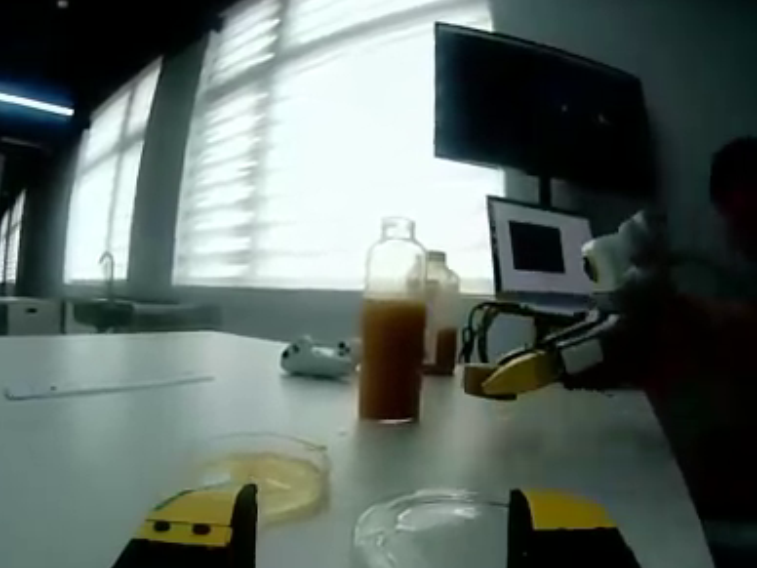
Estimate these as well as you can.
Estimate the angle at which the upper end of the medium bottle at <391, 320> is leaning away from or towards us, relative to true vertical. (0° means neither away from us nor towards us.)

Away from us by 2 degrees

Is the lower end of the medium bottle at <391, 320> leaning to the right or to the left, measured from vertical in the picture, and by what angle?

To the left by 2 degrees

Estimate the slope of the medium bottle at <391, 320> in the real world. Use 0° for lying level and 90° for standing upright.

87 degrees

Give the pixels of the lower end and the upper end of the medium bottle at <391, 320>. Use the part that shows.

<388, 422> and <394, 217>

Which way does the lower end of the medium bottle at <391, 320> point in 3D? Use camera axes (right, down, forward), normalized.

[-0.03, 1.00, -0.07]

